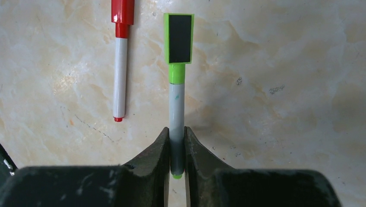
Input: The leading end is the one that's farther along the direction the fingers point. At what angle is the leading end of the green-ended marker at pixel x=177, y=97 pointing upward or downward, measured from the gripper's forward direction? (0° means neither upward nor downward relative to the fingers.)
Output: 67° upward.
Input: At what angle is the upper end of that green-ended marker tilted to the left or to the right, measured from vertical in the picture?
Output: 0°.
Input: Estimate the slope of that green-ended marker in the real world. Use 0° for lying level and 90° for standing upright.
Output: 10°.
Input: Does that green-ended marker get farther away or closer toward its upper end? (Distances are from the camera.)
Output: Closer.
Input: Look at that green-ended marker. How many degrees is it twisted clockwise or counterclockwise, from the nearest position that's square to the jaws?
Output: 0°.
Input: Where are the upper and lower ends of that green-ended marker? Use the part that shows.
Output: x=177, y=13 and x=176, y=178
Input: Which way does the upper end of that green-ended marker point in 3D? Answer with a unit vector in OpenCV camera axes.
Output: [0.02, -0.90, -0.44]
